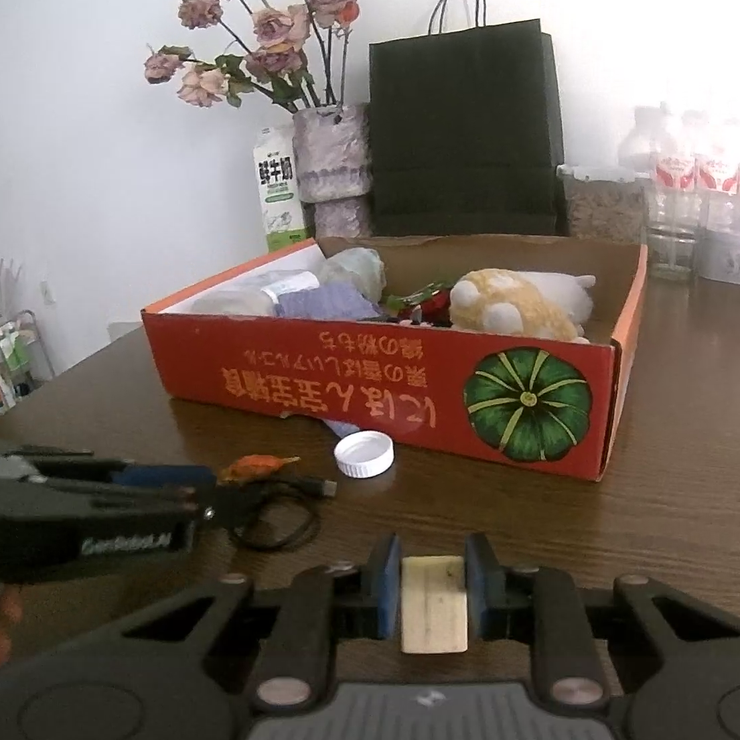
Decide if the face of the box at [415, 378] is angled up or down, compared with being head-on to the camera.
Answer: Down.
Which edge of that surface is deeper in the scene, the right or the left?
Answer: Left.
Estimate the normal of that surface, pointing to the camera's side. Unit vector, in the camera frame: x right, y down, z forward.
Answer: (-0.51, 0.46, -0.73)
